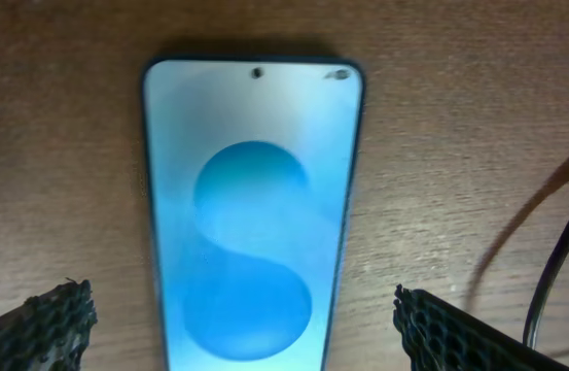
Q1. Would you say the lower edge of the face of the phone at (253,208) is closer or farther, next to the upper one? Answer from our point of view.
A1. farther

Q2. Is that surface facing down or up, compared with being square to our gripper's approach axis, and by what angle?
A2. up by 6°

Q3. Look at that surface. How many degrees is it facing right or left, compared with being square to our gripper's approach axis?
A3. right by 6°

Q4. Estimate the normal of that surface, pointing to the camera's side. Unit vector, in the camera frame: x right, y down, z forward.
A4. [0.19, 0.34, -0.92]

